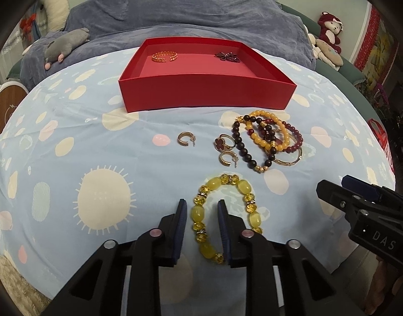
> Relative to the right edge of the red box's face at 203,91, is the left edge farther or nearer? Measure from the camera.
Nearer.
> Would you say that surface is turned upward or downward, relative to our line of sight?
Down.
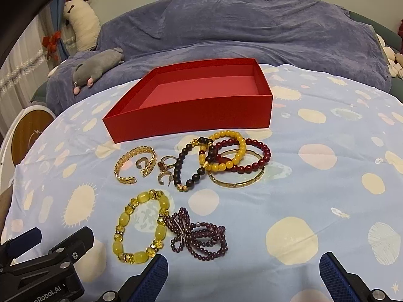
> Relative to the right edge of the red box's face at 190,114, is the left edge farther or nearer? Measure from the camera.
Farther.
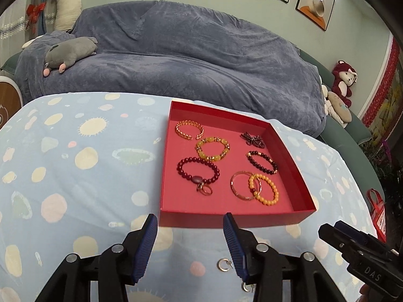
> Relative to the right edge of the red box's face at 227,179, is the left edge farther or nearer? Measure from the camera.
Nearer.
